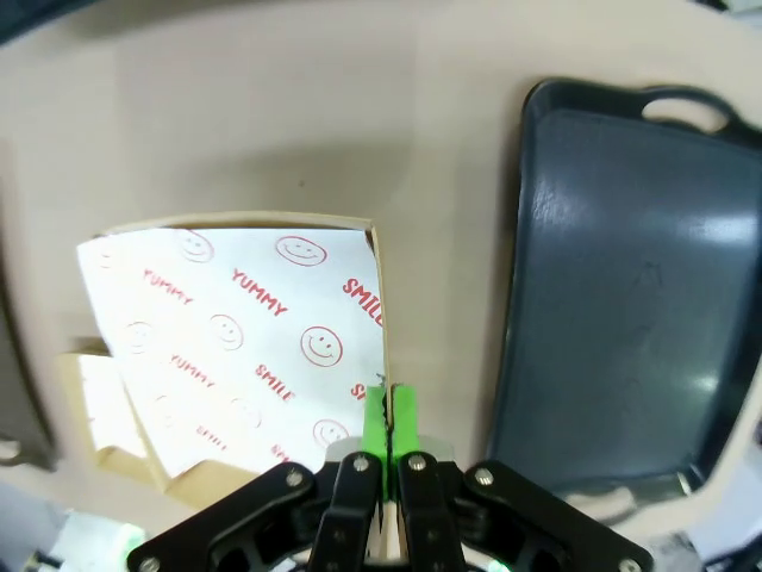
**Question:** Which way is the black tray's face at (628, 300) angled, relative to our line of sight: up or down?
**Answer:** Down

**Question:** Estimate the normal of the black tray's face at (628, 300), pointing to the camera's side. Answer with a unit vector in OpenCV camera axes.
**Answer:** [-0.03, 0.32, -0.95]

